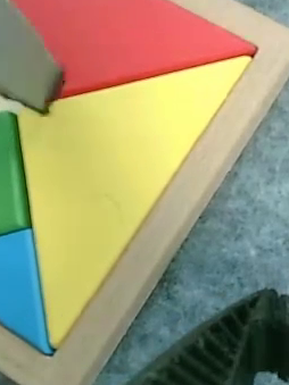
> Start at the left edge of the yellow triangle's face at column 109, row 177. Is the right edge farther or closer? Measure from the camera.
closer
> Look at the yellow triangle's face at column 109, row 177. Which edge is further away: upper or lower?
upper
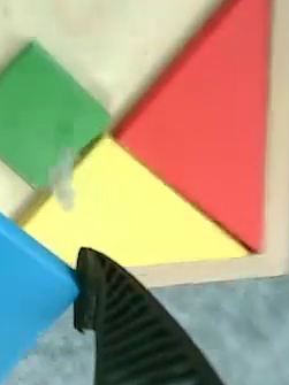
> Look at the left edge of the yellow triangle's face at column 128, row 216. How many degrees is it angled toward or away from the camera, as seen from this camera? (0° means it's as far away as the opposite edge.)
toward by 12 deg
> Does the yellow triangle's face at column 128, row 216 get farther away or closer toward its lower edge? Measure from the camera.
farther away
